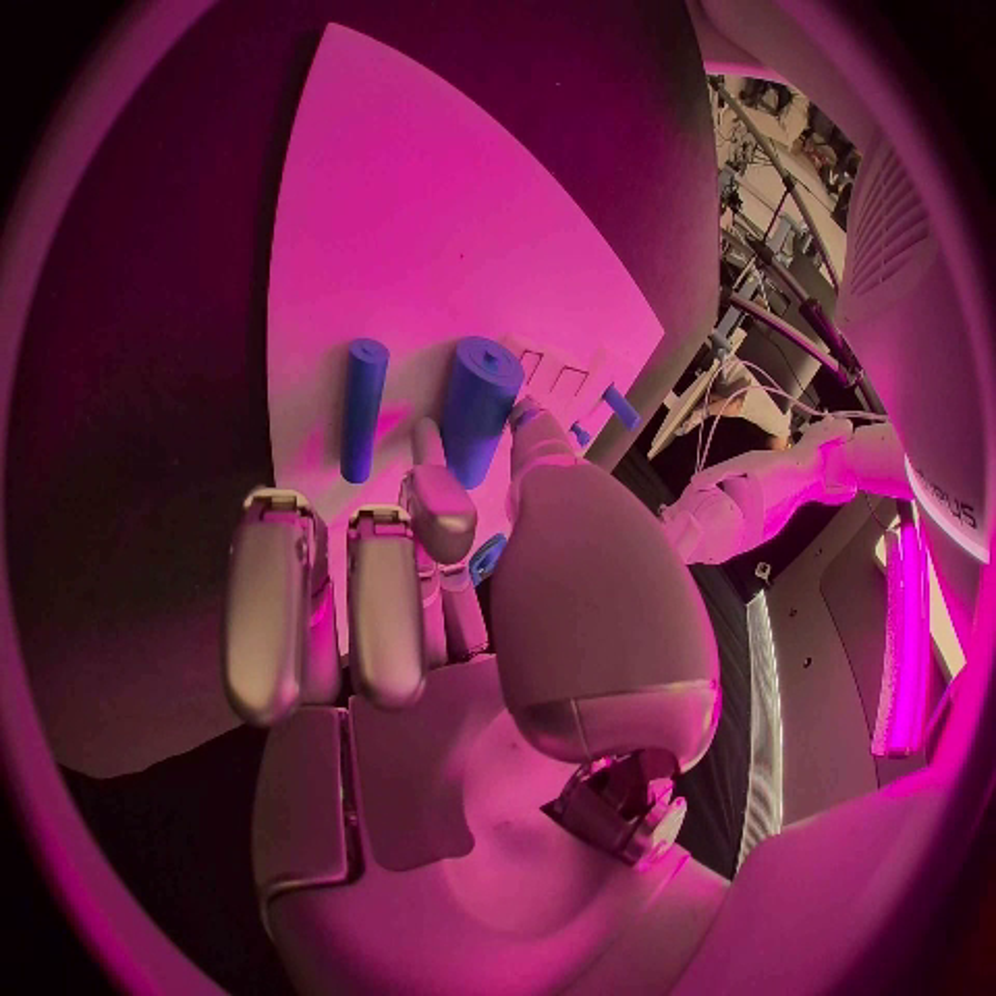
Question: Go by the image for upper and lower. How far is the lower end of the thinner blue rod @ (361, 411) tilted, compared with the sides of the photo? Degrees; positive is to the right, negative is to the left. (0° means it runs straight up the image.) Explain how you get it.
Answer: Ends: lower (354, 482); upper (371, 339)
Result: -7

